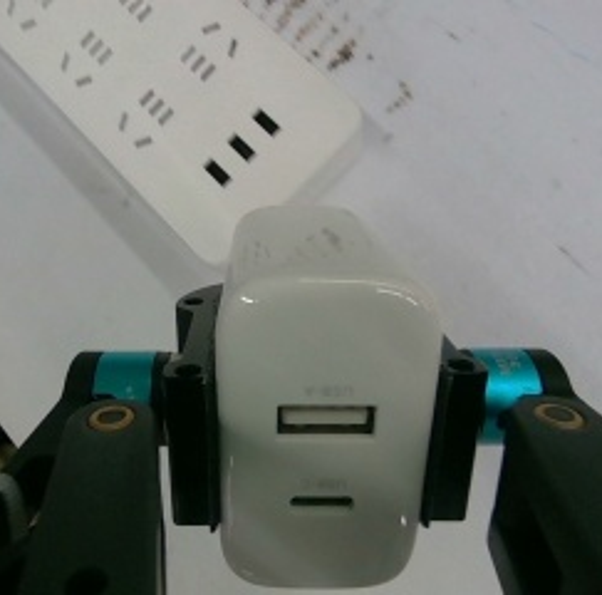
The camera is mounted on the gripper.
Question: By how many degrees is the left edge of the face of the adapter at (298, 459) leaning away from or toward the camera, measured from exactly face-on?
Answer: 5 degrees toward the camera

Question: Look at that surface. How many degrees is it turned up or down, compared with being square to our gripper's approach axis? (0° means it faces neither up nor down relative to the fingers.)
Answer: 1 degree down

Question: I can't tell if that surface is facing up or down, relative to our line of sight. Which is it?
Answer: down

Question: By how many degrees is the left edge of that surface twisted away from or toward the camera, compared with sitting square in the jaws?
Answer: 1 degree away from the camera

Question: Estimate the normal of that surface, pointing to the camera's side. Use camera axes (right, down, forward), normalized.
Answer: x=0.09, y=0.32, z=-0.94

